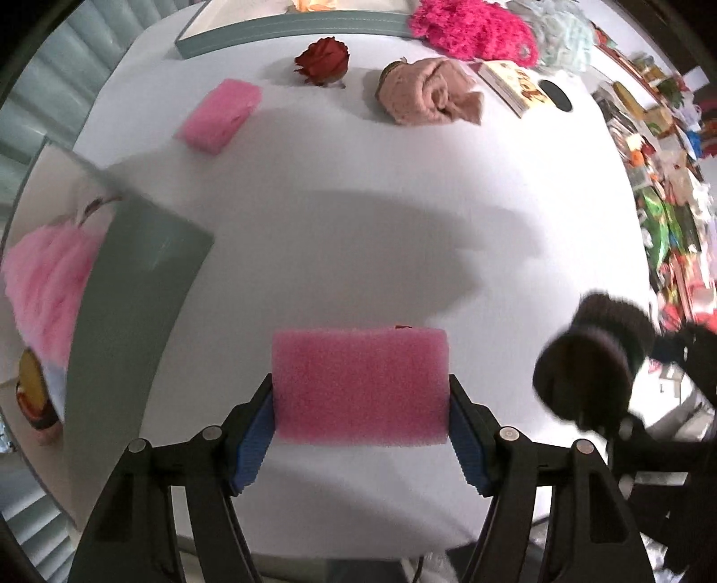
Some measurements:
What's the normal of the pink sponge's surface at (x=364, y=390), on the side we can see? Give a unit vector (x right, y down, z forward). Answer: [0.00, -0.24, -0.97]
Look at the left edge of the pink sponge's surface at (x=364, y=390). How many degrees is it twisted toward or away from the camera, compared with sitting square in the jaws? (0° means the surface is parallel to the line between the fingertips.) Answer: 0°
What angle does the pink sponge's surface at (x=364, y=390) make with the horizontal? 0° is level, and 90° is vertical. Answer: 11°
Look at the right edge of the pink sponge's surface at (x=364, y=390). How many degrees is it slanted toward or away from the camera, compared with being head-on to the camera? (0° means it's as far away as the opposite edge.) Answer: away by 1°
